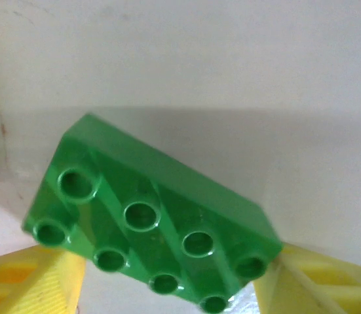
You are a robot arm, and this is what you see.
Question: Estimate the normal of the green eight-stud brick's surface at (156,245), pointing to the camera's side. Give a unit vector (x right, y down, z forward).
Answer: x=0.07, y=0.39, z=-0.92

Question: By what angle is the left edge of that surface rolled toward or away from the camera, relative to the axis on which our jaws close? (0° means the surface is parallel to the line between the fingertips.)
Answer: Toward by 2°

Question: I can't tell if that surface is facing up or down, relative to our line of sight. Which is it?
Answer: Down

